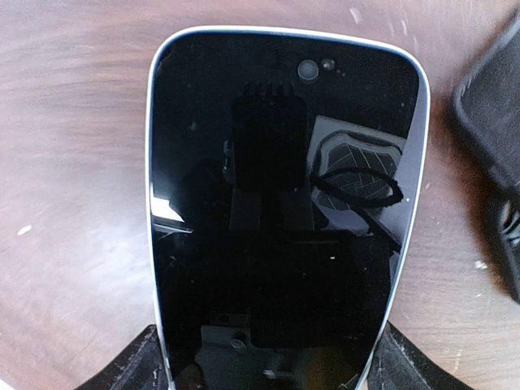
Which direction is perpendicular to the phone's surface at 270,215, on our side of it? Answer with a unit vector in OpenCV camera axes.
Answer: x=-0.01, y=0.04, z=-1.00
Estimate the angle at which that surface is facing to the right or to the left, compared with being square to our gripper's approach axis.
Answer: To the right by 1 degree
